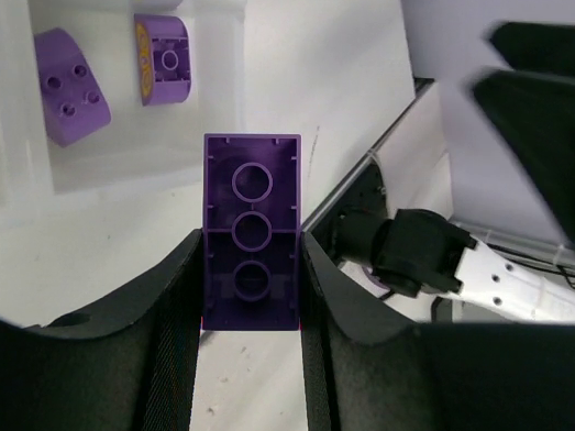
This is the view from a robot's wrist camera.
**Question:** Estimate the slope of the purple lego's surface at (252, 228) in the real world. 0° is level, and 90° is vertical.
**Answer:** 49 deg

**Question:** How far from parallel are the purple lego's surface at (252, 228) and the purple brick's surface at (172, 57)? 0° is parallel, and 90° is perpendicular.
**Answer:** 40 deg

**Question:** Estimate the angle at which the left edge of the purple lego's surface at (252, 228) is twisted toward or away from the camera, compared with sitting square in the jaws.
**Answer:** away from the camera by 1 deg

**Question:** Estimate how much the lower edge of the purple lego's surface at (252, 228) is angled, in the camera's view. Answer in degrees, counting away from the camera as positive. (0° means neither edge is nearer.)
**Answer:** 4

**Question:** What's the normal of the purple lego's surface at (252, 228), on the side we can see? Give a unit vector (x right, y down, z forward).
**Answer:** [0.02, 0.03, -1.00]

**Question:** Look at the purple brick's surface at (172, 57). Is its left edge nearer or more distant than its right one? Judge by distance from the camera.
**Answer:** nearer

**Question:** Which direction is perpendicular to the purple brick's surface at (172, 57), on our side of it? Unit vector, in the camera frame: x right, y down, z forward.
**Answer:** [0.64, 0.17, -0.75]

